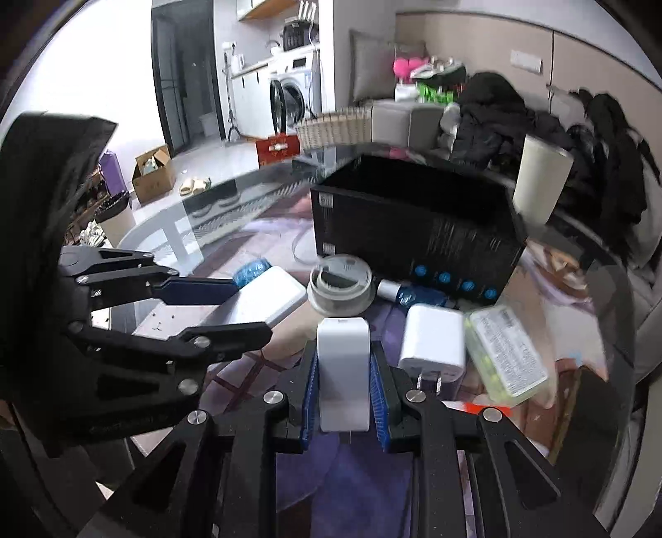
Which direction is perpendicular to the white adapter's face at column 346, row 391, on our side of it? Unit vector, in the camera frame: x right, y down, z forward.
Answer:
(-0.12, 0.10, -0.99)
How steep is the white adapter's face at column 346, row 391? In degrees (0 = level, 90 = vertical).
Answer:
54°
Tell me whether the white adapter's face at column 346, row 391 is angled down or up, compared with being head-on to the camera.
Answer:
Down
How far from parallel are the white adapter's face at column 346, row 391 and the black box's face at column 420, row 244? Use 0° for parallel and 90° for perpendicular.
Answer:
41°
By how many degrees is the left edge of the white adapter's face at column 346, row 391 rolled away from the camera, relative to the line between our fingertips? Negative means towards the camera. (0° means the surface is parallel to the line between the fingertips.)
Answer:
4
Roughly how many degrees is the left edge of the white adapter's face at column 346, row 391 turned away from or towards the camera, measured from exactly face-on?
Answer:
Away by 4°
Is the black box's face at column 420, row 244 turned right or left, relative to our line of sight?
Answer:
Left
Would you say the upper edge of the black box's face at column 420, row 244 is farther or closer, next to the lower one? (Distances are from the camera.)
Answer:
Closer
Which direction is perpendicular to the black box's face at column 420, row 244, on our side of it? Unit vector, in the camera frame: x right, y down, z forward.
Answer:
(-0.45, 0.61, -0.65)
